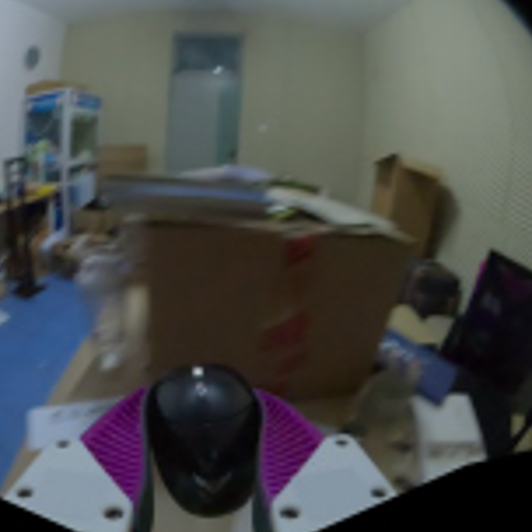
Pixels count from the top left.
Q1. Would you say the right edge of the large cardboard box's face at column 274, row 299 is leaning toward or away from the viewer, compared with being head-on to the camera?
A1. Away from the viewer

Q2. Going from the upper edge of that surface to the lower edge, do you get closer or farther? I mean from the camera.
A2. Farther

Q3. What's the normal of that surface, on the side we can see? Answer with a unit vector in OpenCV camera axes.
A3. [0.27, 0.36, -0.90]

